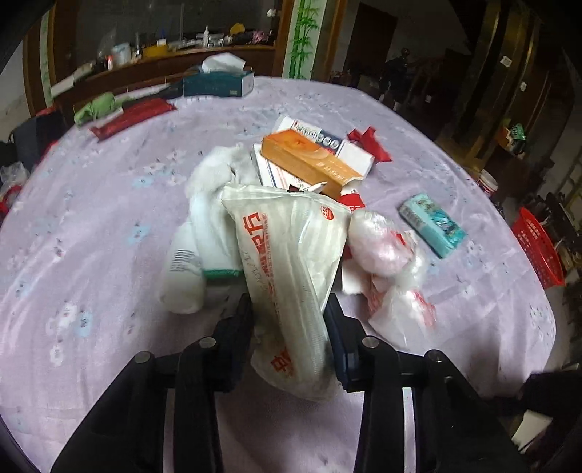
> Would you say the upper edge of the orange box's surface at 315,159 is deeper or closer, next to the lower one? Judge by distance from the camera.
deeper
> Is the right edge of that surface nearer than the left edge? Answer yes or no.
no
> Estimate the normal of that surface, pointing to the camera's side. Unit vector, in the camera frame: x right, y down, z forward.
[0.26, -0.63, -0.73]
